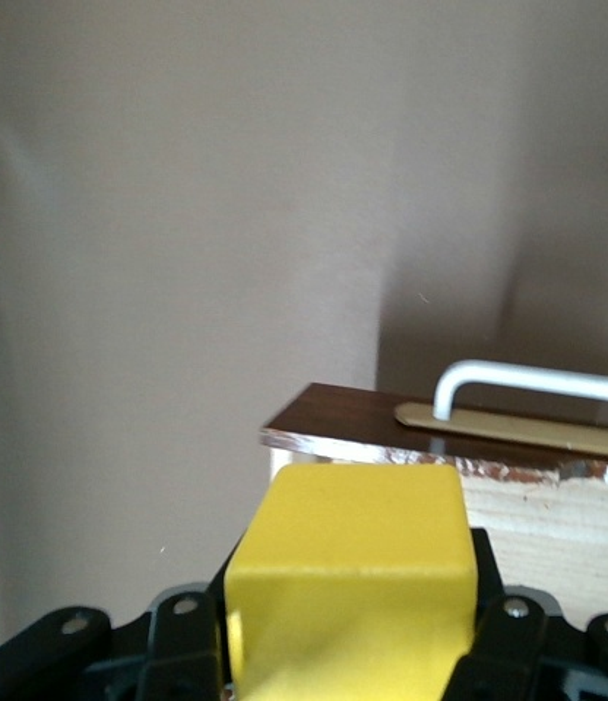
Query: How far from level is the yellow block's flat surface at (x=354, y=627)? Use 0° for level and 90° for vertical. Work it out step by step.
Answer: Normal (right, down, forward): x=-0.14, y=0.21, z=-0.97
Up: x=-0.32, y=0.31, z=-0.90
Result: 13°
